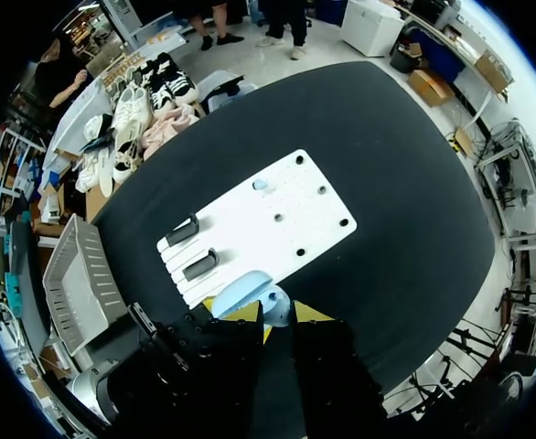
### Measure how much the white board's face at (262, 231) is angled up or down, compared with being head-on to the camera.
5° up

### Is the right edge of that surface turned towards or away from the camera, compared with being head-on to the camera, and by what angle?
5° towards the camera

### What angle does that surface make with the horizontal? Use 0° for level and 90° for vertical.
0°

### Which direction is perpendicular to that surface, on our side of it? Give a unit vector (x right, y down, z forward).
(-0.06, -0.16, -0.99)

